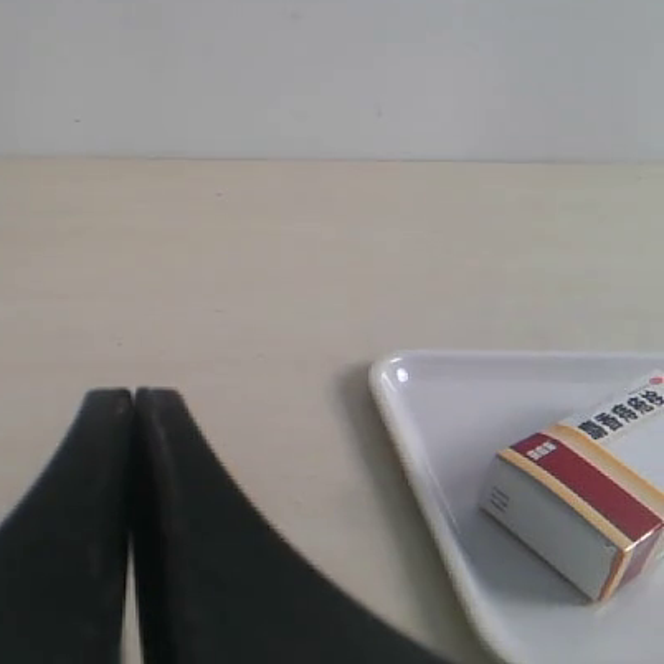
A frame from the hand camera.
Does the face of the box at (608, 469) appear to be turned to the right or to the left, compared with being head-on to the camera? Right
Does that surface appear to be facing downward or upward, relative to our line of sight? Up
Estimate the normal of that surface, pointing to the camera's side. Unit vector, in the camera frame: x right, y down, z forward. (0.18, -0.82, -0.55)
